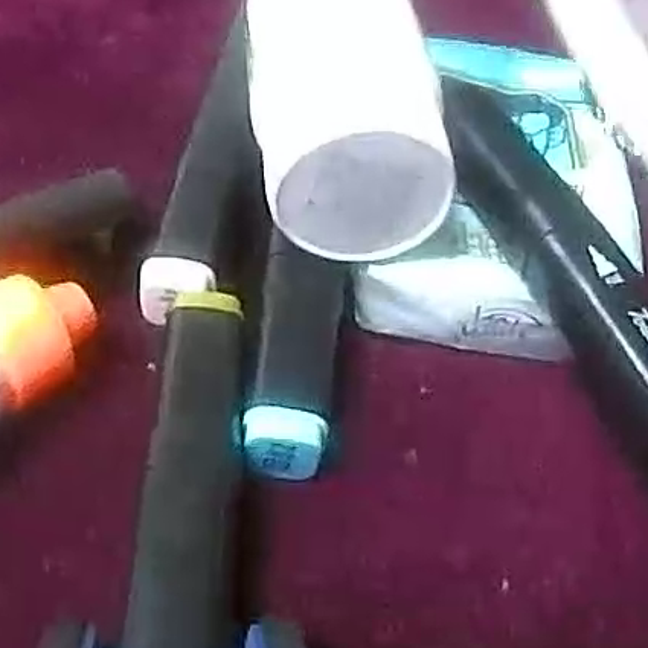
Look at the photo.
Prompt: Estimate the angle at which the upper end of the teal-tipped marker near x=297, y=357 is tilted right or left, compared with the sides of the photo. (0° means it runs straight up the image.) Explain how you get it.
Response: Ends: upper x=310, y=232; lower x=282, y=482
Result: 6 degrees right.

